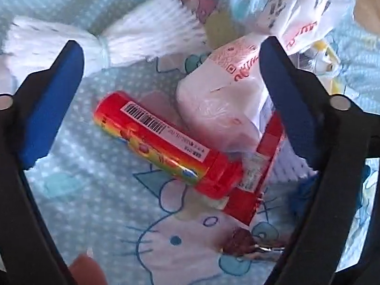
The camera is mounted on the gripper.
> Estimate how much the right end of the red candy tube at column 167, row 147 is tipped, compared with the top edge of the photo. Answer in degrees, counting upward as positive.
-32
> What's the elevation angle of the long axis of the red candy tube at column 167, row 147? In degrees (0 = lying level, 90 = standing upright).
12 deg
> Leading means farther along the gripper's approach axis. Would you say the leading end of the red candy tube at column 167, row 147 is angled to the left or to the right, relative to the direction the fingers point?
left
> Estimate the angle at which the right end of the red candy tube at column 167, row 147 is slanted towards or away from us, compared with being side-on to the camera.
towards by 5 deg
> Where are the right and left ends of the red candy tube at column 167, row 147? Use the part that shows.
column 236, row 186 and column 101, row 100
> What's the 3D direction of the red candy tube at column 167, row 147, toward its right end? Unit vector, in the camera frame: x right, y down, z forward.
[0.84, 0.54, -0.03]
